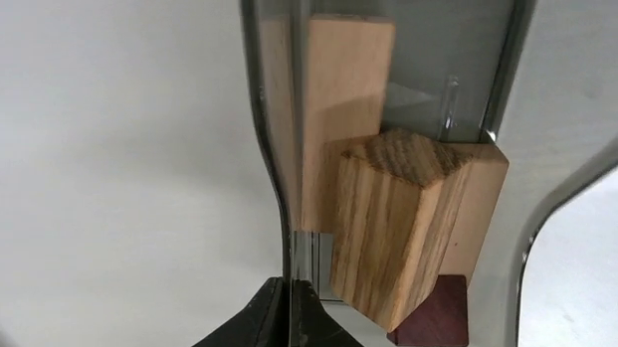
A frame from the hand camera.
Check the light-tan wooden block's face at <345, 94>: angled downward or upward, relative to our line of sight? Down
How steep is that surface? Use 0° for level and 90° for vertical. 13°
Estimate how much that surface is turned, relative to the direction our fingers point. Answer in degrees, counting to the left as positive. -1
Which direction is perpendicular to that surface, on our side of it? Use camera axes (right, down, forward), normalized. (0.04, 0.40, -0.92)
